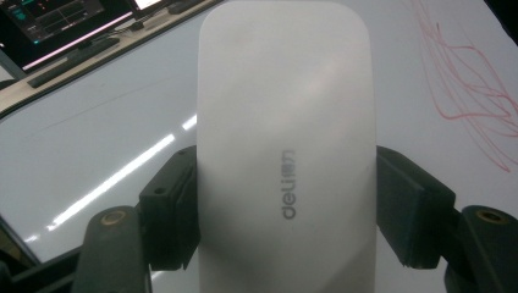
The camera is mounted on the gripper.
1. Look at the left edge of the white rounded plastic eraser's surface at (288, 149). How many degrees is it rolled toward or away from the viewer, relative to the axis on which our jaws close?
1° toward
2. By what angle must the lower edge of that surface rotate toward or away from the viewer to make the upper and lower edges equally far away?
Turn it 7° away from the viewer
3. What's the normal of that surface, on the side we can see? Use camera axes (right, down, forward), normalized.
(0.02, -0.13, -0.99)
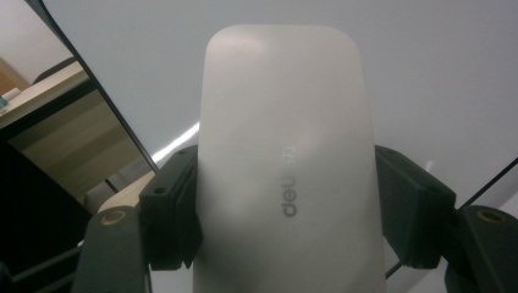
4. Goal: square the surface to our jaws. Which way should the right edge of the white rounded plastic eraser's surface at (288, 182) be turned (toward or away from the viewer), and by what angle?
Turn it 1° toward the viewer
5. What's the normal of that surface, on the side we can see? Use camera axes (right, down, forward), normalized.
(0.02, -0.25, -0.97)
